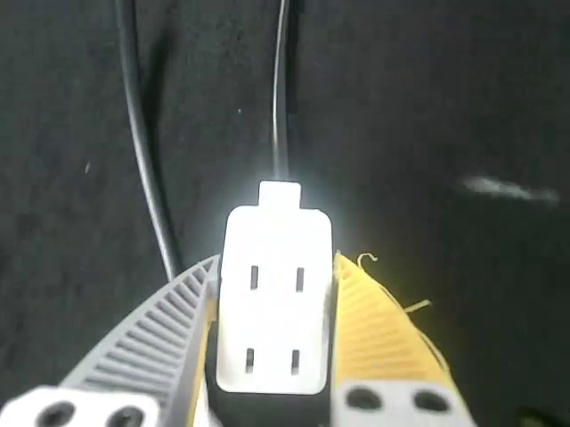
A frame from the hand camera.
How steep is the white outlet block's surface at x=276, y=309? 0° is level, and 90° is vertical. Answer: 13 degrees.
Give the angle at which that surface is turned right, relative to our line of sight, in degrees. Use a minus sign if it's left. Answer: 2
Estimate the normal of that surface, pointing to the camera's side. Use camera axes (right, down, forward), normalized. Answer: x=0.05, y=-0.07, z=-1.00
